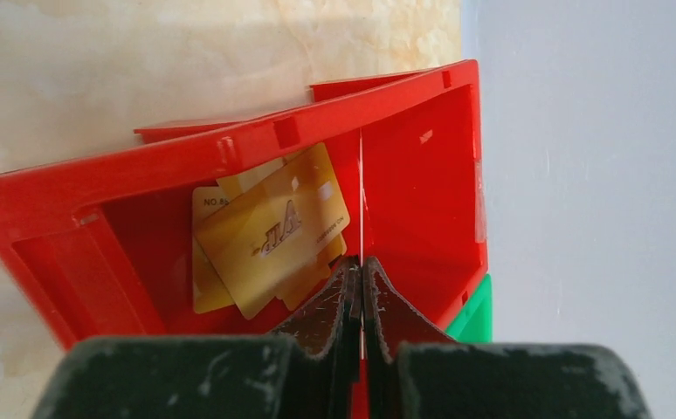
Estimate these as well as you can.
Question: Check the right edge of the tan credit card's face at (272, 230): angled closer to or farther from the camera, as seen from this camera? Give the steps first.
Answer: Normal (right, down, forward): [0.74, 0.07, -0.67]
Result: Farther.

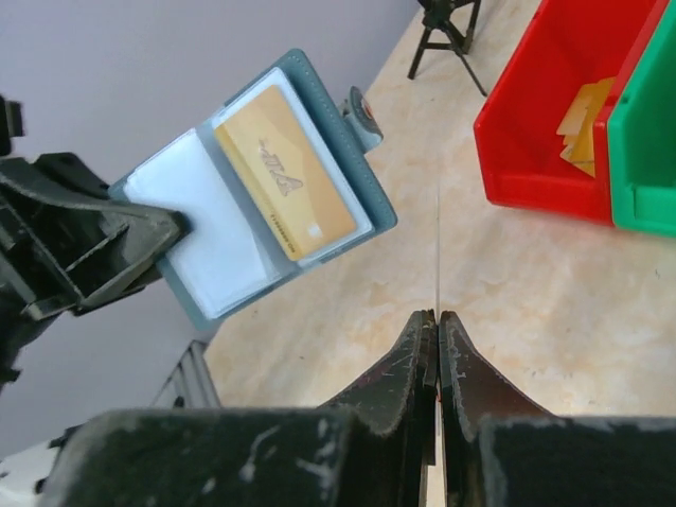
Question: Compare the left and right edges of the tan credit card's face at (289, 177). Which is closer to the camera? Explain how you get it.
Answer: Normal (right, down, forward): [-0.46, 0.33, -0.82]
Result: Right.

